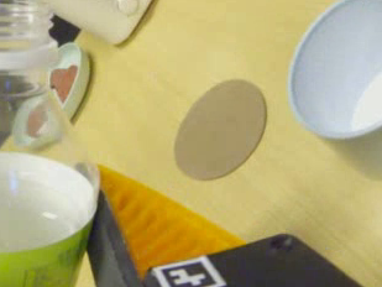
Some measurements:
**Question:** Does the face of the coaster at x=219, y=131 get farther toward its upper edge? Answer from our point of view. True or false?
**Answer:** True

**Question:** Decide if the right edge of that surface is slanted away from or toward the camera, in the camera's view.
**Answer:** Toward the camera

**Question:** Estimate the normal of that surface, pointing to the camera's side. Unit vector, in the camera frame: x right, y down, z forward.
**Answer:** (-0.68, -0.45, -0.58)

